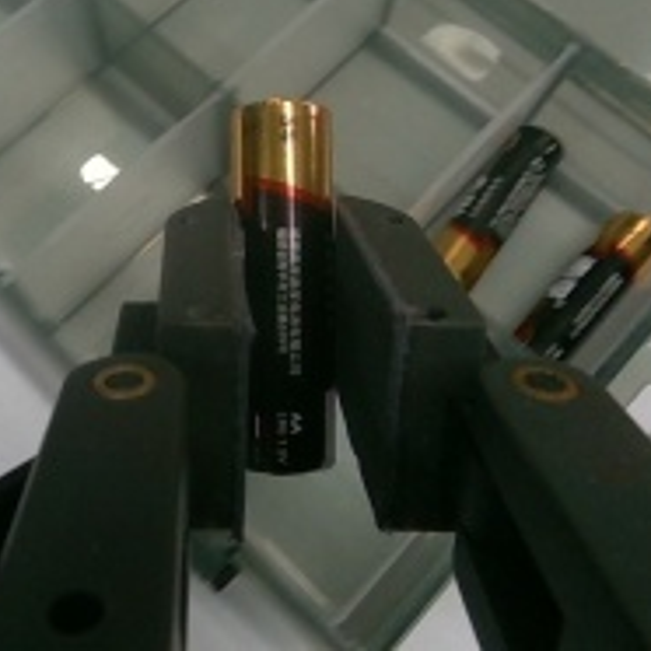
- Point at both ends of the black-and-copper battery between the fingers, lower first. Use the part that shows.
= (298, 470) and (284, 99)
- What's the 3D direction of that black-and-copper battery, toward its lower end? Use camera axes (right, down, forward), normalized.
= (0.04, 1.00, -0.05)
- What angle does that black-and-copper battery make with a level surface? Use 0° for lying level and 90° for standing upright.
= 9°
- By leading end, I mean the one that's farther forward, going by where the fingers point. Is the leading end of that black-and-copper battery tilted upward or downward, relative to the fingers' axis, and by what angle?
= Upward by 62°
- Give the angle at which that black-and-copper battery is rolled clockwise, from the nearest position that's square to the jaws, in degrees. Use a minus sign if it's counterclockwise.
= -2
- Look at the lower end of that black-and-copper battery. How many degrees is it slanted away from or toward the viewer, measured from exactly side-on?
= Toward the viewer by 7°
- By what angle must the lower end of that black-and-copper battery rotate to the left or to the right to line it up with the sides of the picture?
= Turn it to the left by 2°
